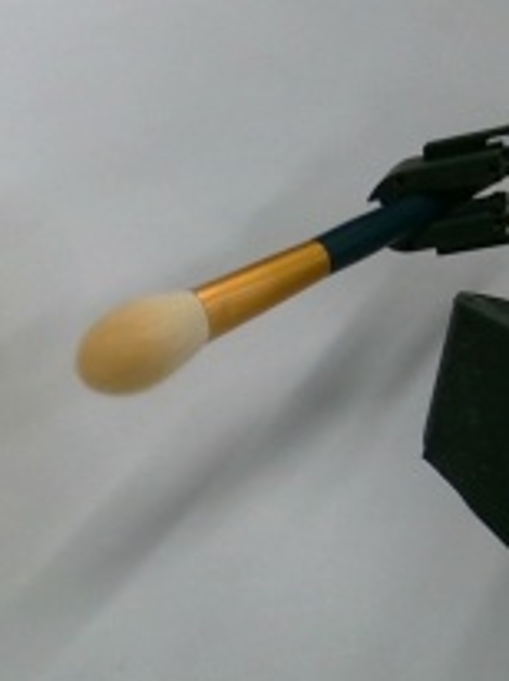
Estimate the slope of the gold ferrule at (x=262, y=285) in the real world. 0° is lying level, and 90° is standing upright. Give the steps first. Ends: right (x=327, y=253); left (x=200, y=316)
Axis, left to right (right, down, forward): [0.72, -0.39, 0.58]
Up: [0.28, -0.55, -0.79]
Result: 2 degrees.
